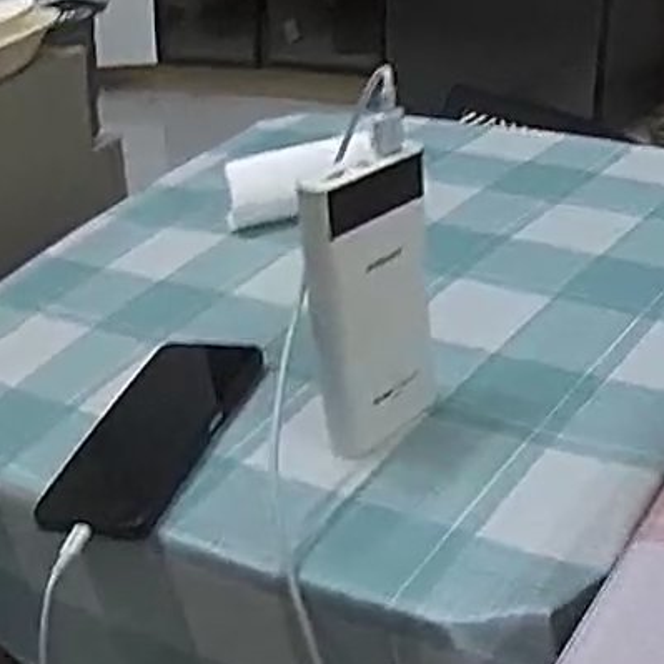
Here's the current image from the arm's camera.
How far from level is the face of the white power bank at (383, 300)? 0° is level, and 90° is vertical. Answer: 89 deg.
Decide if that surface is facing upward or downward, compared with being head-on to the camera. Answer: Down.
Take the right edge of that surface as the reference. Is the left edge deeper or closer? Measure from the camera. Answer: Closer.
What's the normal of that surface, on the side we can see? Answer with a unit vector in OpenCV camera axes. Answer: x=0.65, y=0.26, z=-0.71
